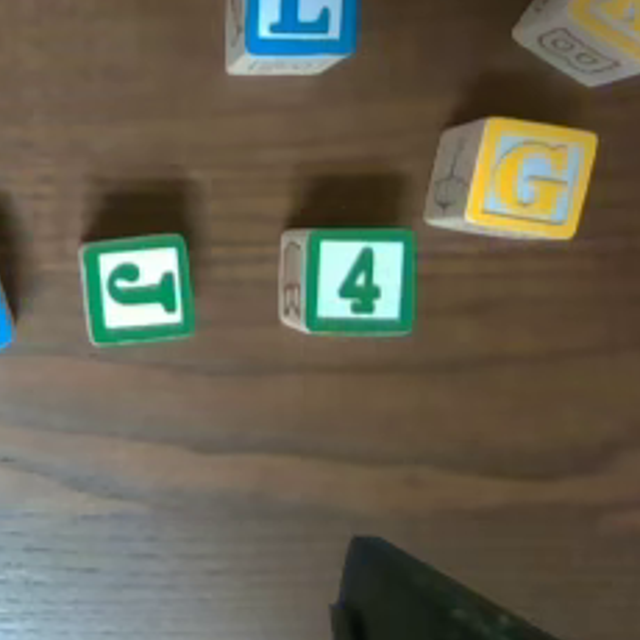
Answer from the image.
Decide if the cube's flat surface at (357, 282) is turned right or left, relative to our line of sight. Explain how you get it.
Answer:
Normal (right, down, forward): x=0.26, y=0.08, z=-0.96
Result: Right
